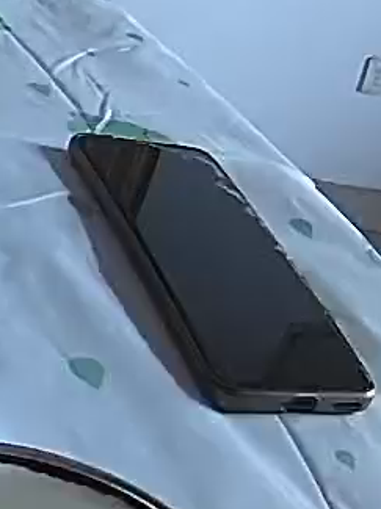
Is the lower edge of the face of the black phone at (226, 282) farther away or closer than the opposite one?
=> Closer
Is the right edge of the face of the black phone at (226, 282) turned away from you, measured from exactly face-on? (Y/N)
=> Y
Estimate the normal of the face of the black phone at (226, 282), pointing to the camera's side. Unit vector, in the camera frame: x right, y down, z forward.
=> x=0.37, y=-0.81, z=-0.45
